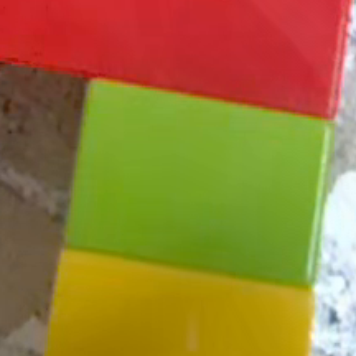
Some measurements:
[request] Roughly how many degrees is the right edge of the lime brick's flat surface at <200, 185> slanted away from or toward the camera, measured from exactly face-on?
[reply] 6° away
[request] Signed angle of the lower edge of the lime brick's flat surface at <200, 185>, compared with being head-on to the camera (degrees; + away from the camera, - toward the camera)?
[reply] 5
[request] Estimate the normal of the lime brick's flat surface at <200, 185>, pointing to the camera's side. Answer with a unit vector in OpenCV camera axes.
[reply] [0.08, 0.08, -0.99]
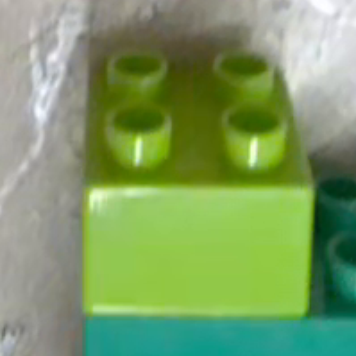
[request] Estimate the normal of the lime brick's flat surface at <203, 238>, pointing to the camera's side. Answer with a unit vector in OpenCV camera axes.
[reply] [0.02, 0.49, -0.87]
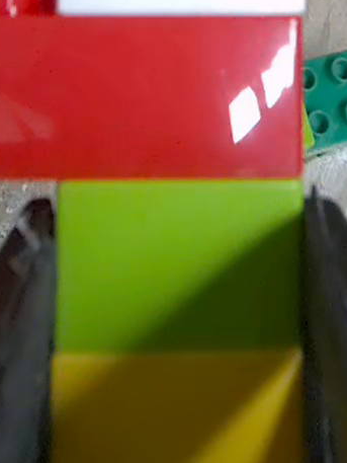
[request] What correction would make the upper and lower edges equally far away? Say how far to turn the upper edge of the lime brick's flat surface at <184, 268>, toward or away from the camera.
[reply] turn it 27° away from the camera
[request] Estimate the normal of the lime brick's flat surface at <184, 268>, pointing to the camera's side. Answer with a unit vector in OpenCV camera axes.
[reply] [0.00, 0.41, -0.91]
